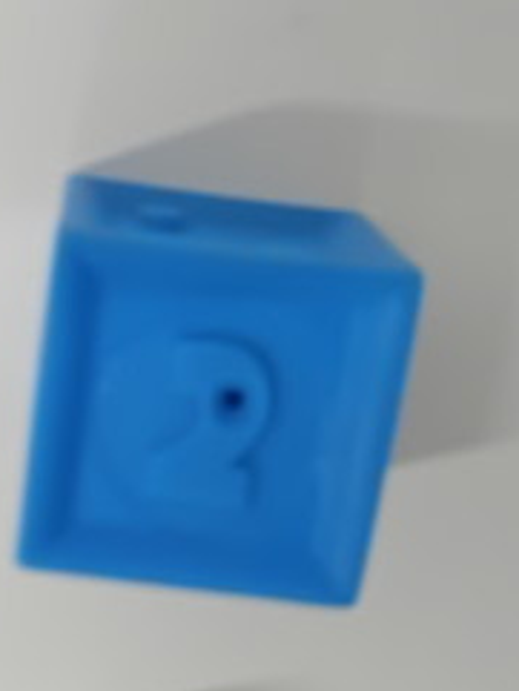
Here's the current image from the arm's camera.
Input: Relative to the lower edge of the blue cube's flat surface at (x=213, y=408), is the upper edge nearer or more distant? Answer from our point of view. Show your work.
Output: Normal (right, down, forward): x=0.07, y=0.21, z=-0.98
Result: nearer
